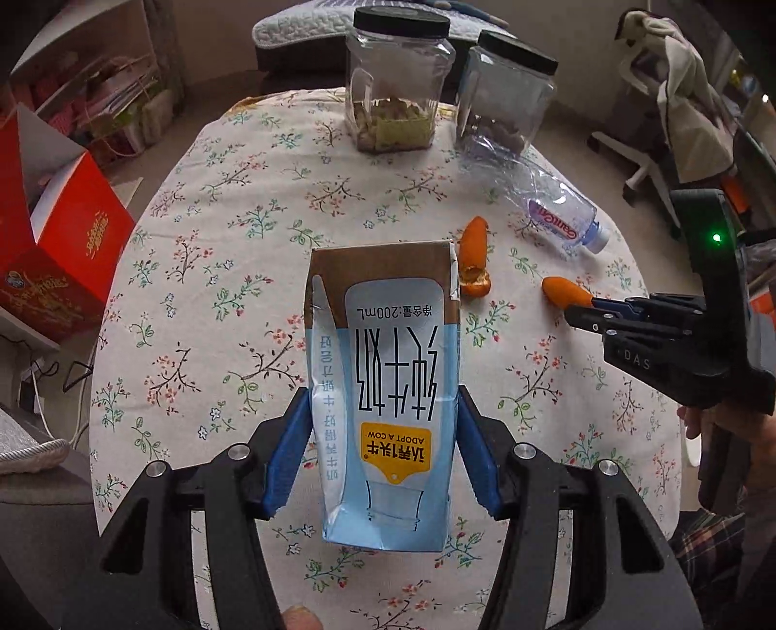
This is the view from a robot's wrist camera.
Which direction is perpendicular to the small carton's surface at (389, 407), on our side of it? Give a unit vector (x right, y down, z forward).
(-0.20, -0.06, -0.98)
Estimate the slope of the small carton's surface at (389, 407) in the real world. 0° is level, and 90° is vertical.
27 degrees
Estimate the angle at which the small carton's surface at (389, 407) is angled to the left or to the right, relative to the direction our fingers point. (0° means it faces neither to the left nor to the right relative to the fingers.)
14 degrees to the left
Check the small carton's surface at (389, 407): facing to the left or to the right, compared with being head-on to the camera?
to the left
